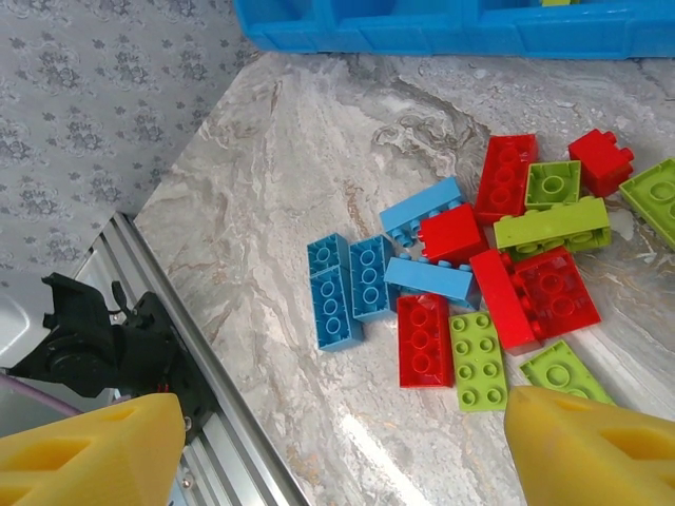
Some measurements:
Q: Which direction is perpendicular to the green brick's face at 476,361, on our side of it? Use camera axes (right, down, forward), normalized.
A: (-0.53, -0.33, -0.78)
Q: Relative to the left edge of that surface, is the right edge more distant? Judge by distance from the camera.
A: nope
